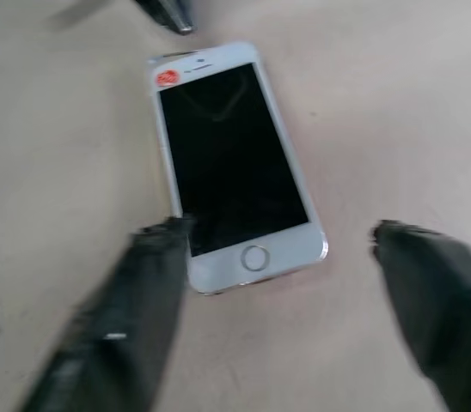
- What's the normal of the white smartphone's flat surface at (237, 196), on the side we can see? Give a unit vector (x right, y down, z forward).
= x=-0.06, y=-0.33, z=-0.94
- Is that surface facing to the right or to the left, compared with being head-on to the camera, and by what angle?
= Left by 3°.
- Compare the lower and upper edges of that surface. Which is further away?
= Upper.
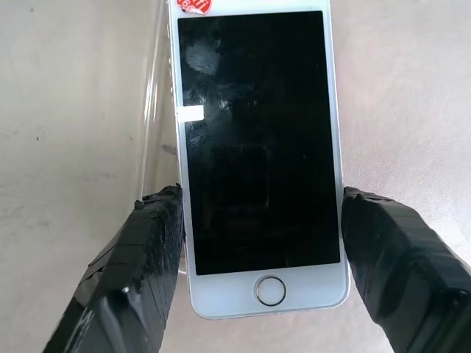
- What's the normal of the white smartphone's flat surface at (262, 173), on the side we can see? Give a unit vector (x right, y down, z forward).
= x=0.03, y=0.00, z=-1.00
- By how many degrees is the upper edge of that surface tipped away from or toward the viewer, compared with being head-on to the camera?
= 0°.
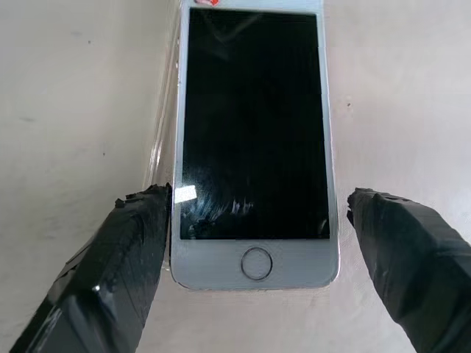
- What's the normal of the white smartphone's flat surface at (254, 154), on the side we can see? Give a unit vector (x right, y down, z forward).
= x=0.10, y=-0.16, z=-0.98
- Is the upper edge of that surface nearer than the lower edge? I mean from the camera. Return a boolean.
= False
